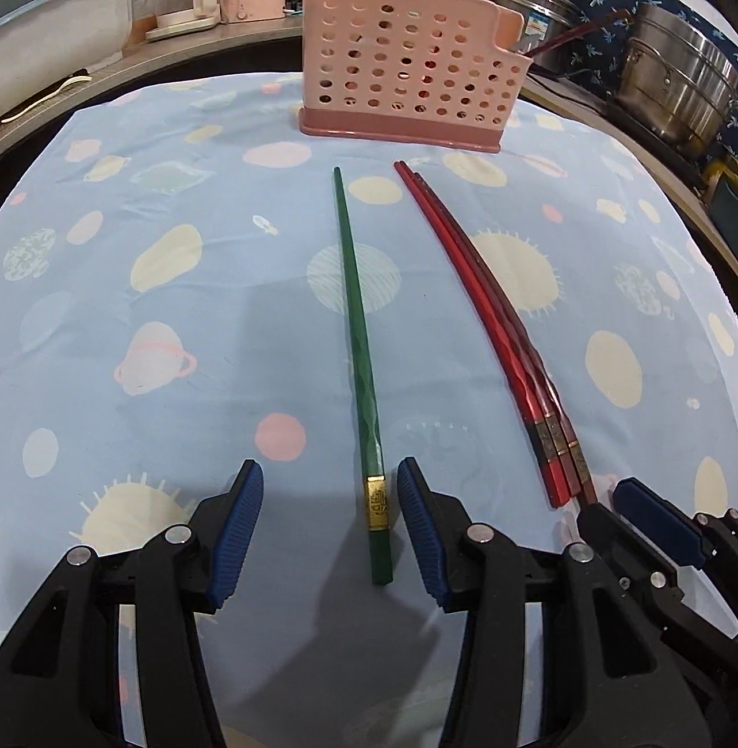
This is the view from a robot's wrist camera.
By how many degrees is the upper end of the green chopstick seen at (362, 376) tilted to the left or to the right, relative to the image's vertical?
6 deg left
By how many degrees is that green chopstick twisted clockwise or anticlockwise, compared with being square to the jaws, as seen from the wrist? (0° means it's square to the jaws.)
5 deg anticlockwise
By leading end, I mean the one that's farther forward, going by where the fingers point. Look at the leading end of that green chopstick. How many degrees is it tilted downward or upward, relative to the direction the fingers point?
48 deg up
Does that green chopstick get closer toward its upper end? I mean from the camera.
Nope
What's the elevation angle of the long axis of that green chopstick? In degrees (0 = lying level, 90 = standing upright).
1 deg
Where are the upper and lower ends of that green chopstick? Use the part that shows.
(335, 167) and (382, 585)
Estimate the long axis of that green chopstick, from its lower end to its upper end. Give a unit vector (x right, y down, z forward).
(-0.11, -0.89, 0.44)
